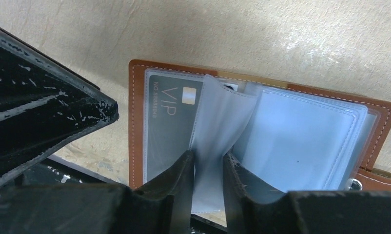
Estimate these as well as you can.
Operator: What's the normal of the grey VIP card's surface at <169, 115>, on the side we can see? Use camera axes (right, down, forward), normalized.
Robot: (-0.27, 0.29, -0.92)
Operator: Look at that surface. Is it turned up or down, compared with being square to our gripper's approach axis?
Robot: Up.
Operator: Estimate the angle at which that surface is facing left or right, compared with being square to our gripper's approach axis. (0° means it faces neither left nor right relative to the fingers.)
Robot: Left by 13°.
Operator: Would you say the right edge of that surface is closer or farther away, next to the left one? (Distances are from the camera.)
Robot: Closer.
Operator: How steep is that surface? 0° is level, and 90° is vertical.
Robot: 3°.
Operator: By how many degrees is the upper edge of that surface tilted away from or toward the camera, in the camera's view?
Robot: Toward the camera by 18°.
